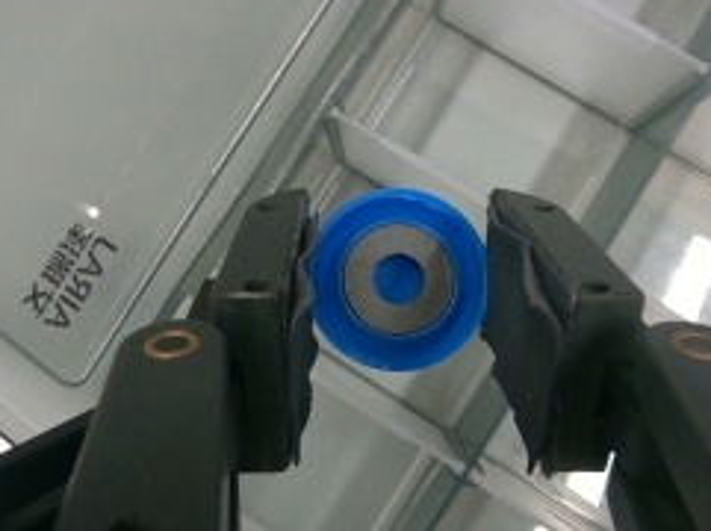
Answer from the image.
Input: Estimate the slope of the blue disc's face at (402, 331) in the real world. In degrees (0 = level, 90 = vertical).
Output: 7°.
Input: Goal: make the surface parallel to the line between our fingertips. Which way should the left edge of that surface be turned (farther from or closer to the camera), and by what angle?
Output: Turn it 1° closer to the camera.
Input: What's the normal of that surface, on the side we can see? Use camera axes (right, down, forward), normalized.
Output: (-0.03, 0.04, -1.00)
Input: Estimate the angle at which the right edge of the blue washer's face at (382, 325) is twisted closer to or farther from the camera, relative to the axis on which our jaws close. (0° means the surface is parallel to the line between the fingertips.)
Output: 1° closer.
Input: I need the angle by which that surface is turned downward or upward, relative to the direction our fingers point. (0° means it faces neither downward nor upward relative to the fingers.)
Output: 15° up.
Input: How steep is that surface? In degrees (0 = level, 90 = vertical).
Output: 7°.
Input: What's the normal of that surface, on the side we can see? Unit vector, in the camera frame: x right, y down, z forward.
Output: (-0.03, 0.04, -1.00)
